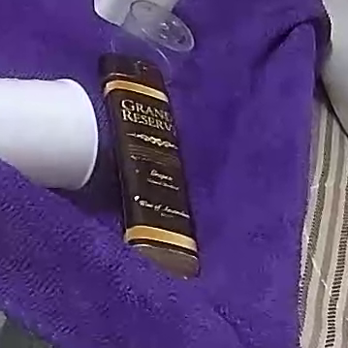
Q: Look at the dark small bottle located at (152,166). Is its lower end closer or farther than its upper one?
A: closer
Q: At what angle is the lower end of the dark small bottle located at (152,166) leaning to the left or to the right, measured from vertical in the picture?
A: to the right by 9°
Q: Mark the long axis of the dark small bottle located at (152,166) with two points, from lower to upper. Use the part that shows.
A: (166,279) and (129,54)
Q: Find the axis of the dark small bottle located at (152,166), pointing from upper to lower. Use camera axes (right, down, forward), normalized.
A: [0.13, 0.79, -0.60]
